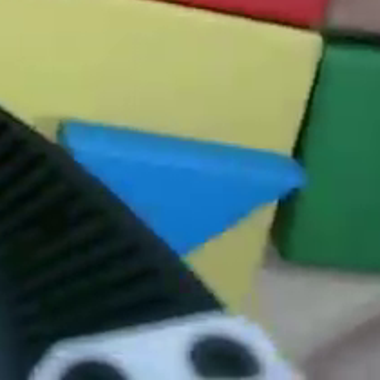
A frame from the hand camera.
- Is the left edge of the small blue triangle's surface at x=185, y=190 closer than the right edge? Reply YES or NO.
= YES
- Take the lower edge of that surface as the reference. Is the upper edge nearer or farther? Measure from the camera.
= Nearer
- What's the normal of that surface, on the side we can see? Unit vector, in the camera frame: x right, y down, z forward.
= [0.26, 0.60, -0.76]
